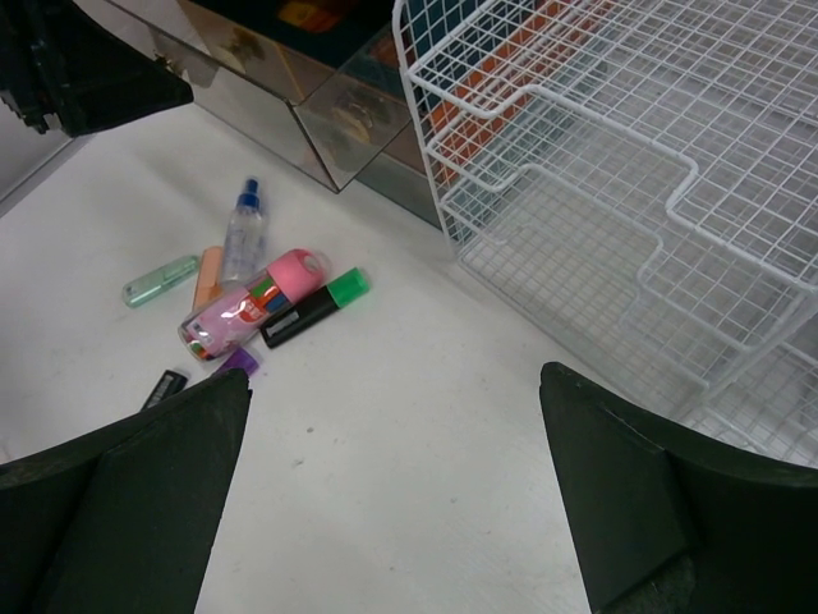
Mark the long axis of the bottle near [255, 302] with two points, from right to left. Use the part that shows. [317, 258] and [188, 348]
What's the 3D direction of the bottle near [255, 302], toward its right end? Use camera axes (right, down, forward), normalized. (0.80, -0.58, 0.16)
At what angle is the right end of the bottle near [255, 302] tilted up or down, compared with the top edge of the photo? 35 deg up
